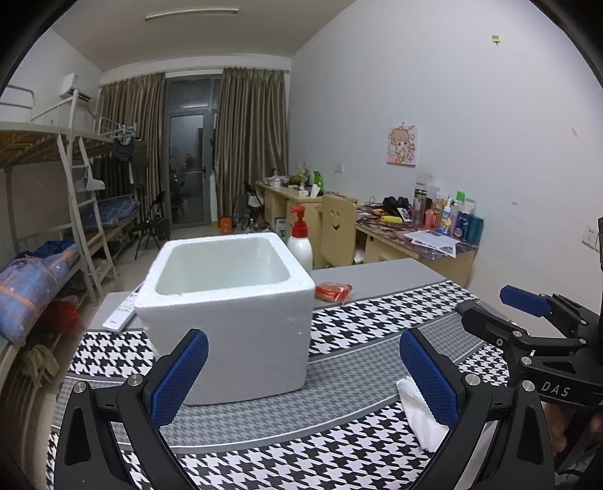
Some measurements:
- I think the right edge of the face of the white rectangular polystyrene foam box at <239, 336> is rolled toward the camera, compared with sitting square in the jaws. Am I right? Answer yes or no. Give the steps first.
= Normal (right, down, forward): (0.33, 0.33, -0.88)
Line between the fingertips: (1.00, 0.01, 0.01)
Result: No
